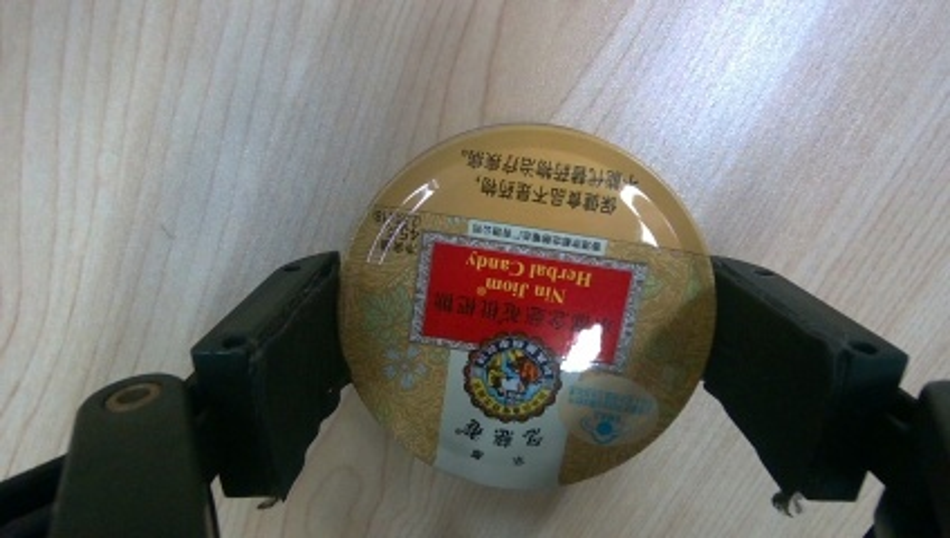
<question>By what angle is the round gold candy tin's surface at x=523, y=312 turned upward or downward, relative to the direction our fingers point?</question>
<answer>Upward by 6°</answer>
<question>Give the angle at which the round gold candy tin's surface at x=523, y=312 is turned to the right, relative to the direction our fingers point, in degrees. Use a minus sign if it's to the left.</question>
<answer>-2</answer>
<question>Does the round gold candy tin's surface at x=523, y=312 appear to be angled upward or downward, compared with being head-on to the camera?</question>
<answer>Downward</answer>
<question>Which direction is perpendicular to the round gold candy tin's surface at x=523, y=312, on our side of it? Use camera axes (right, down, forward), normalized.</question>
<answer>[-0.03, 0.19, -0.98]</answer>
